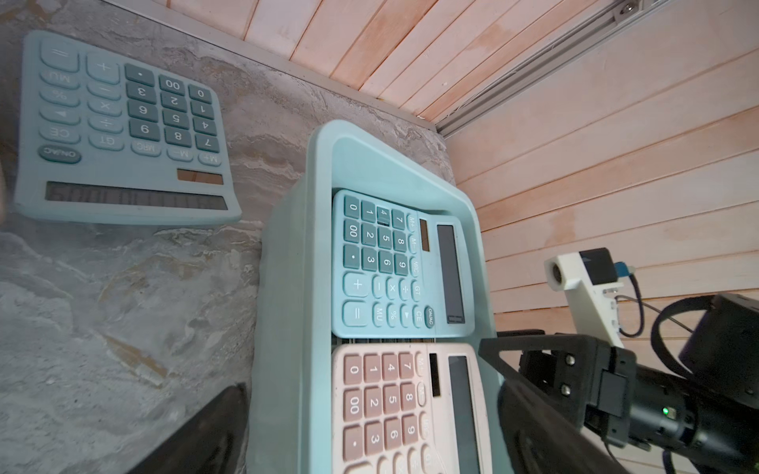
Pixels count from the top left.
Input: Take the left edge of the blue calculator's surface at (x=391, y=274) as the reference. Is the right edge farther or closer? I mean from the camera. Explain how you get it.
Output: Normal (right, down, forward): [0.59, -0.31, -0.74]
Result: farther
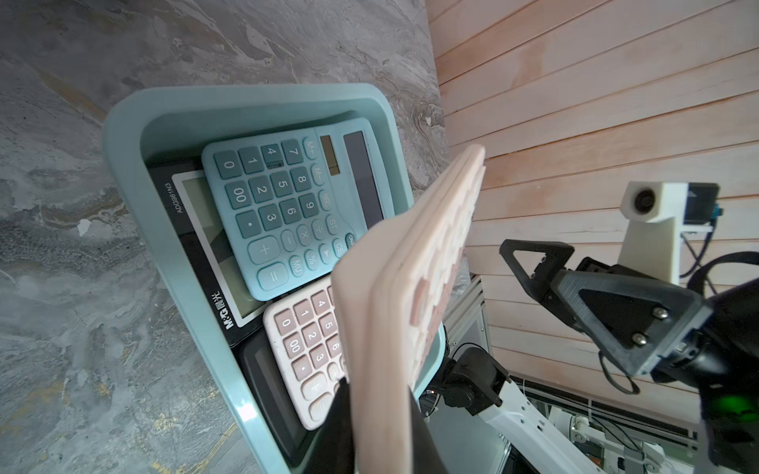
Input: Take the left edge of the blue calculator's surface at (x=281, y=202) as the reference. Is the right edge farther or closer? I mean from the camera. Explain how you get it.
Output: Normal (right, down, forward): [0.54, -0.01, -0.84]
Result: farther
